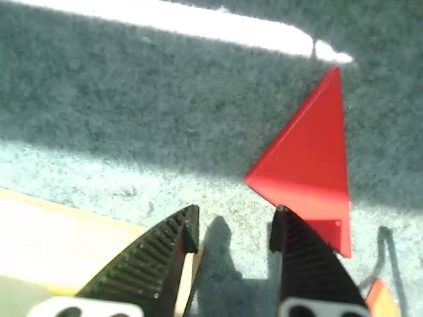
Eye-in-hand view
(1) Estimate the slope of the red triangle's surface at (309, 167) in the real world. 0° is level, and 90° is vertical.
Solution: 2 degrees.
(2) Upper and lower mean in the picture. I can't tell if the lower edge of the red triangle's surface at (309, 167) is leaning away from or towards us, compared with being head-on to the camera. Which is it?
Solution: Away from us.
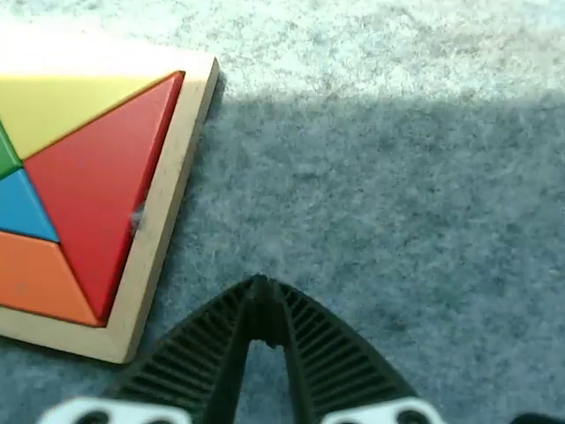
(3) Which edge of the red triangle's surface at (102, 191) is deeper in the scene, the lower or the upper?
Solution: The upper edge.
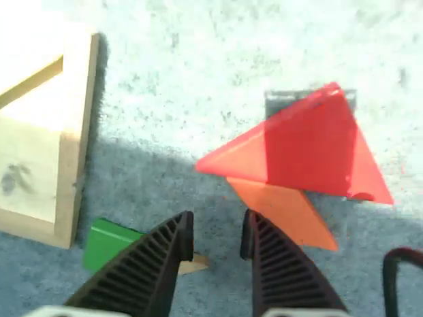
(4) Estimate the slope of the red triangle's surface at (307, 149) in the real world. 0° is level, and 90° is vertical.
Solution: 3 degrees.
